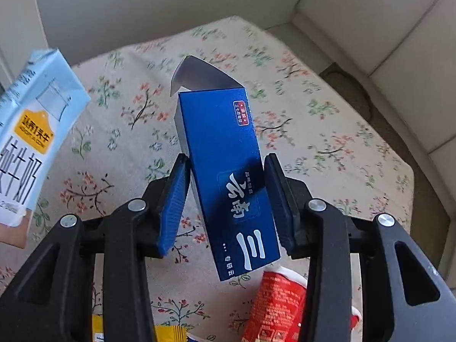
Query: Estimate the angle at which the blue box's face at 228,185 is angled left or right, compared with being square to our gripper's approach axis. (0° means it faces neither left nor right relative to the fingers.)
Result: 18° right
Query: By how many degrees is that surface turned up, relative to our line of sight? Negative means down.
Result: -3
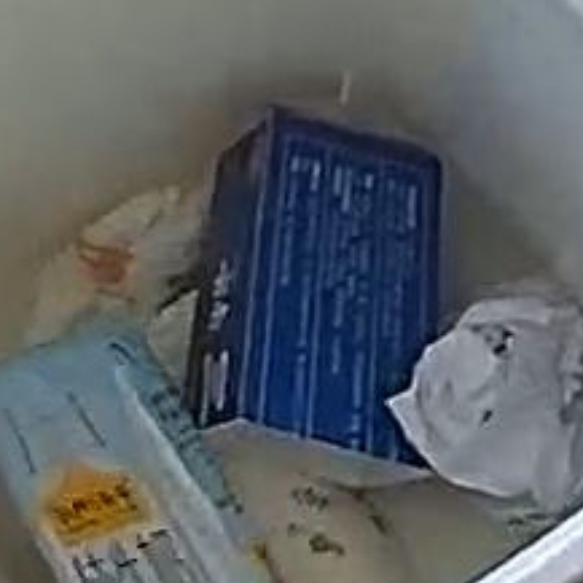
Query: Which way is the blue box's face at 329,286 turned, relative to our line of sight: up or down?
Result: up
